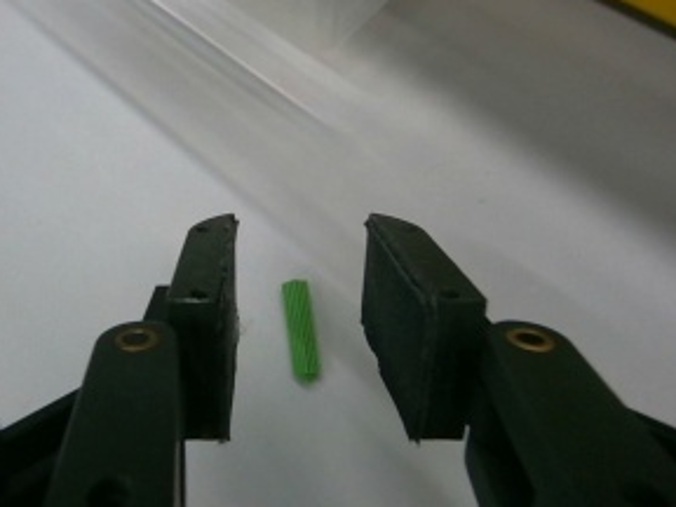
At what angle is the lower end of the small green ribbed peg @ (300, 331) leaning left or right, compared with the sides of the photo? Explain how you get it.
Ends: lower (308, 384); upper (293, 280)
Result: 8 degrees right.
